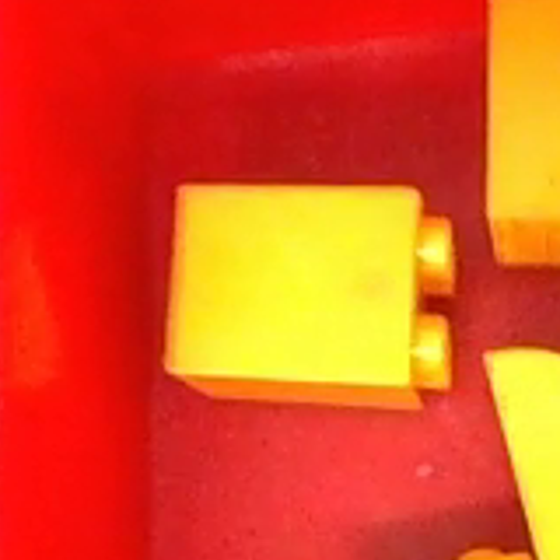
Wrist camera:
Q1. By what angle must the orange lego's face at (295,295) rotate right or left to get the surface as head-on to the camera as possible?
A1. turn it right by 8 degrees

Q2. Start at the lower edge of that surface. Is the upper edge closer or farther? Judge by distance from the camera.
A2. farther

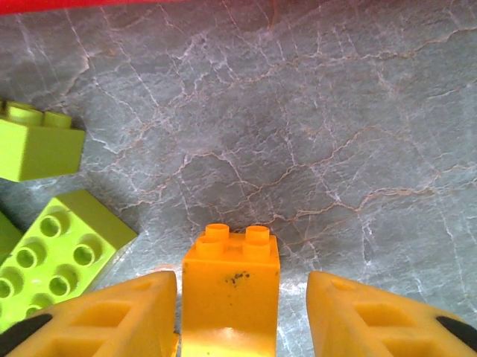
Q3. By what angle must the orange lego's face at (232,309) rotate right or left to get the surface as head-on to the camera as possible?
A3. turn it right by 4 degrees

